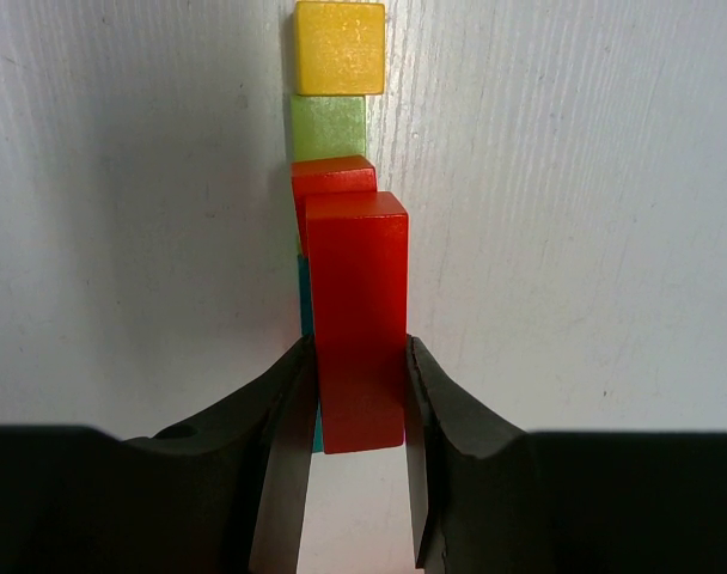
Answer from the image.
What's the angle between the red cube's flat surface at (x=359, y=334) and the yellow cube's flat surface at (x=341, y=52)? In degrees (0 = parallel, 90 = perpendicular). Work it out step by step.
Normal (right, down, forward): (0.13, 0.38, -0.92)
Other normal: (0.17, 0.38, -0.91)
Result: 2 degrees
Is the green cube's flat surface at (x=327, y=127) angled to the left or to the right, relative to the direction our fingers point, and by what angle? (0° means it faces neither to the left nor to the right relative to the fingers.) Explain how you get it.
Normal (right, down, forward): (0.15, 0.42, -0.89)
Fingers: (0.03, -0.77, 0.64)
Result: right by 12 degrees
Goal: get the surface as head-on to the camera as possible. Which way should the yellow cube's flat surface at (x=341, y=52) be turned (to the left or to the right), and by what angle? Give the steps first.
Normal (right, down, forward): (0.17, 0.38, -0.91)
Result: turn it left by 7 degrees
